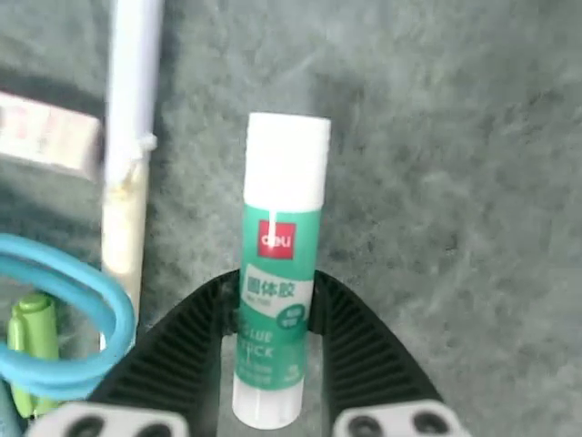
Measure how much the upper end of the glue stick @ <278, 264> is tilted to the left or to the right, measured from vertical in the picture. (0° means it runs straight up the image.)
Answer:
To the right by 5 degrees
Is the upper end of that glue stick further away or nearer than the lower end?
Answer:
Nearer
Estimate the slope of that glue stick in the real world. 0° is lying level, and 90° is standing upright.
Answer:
3 degrees
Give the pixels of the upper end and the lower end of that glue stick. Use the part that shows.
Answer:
<291, 115> and <263, 429>
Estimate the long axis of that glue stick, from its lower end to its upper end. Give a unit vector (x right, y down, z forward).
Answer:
x=0.09, y=-0.96, z=-0.26
